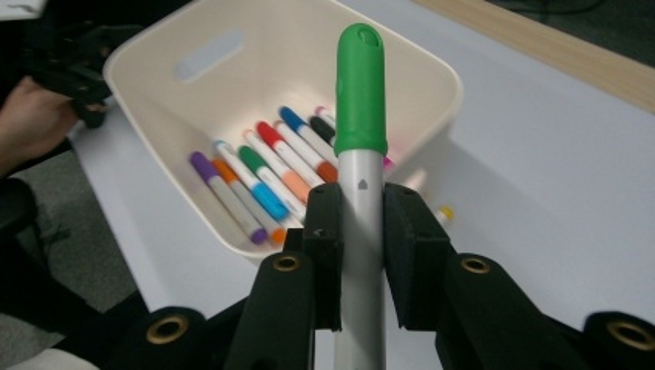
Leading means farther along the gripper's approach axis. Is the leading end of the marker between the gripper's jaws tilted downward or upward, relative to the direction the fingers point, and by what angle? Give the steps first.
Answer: Ends: upper (361, 23); lower (363, 369)
Axis, lower to upper (right, down, forward): [0.02, -0.97, 0.24]
Fingers: [0.00, -0.31, 0.95]
Result: Up by 58°
